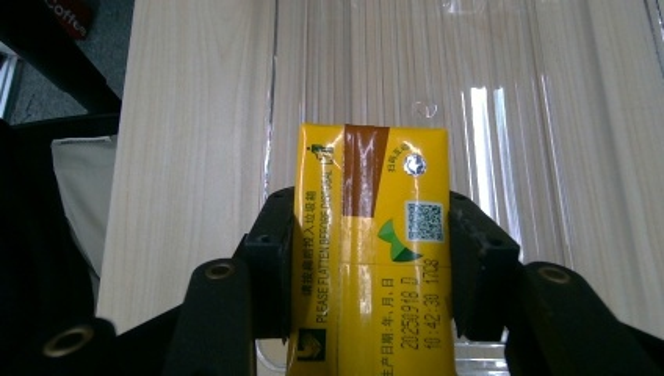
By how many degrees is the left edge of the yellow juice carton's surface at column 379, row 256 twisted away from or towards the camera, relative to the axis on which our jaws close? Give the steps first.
Normal (right, down, forward): [0.00, -0.14, -0.99]
Line between the fingertips: [1.00, 0.01, 0.01]
Result: 1° away from the camera

